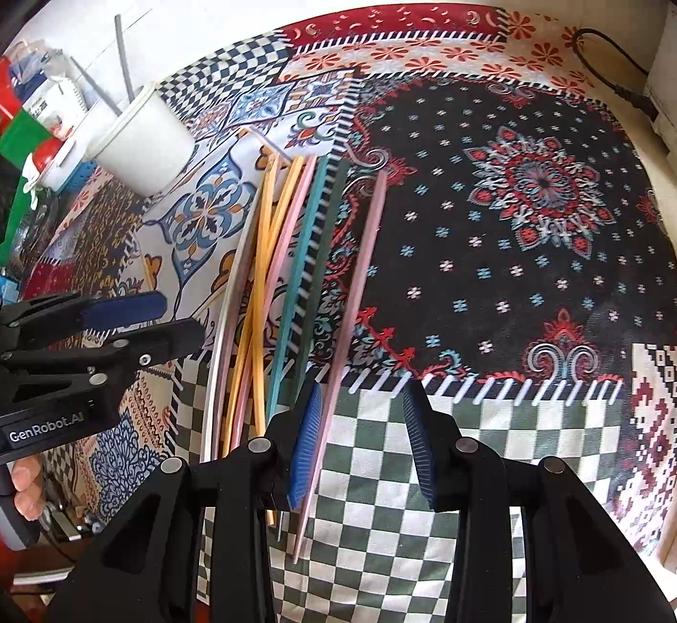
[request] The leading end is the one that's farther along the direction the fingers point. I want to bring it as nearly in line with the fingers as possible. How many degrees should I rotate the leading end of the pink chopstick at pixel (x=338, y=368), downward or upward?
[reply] Turn it down by 64 degrees
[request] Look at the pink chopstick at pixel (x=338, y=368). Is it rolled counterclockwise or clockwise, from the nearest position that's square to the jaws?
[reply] CW
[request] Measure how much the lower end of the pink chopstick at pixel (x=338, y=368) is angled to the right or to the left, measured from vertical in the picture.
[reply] Left by 13 degrees
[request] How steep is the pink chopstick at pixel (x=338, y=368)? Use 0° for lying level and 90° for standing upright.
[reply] 0 degrees
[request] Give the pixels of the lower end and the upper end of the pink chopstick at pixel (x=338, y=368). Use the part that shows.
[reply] (x=294, y=563) and (x=385, y=170)
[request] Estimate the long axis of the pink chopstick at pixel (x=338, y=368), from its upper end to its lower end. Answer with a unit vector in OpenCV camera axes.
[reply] (-0.23, 0.95, -0.20)
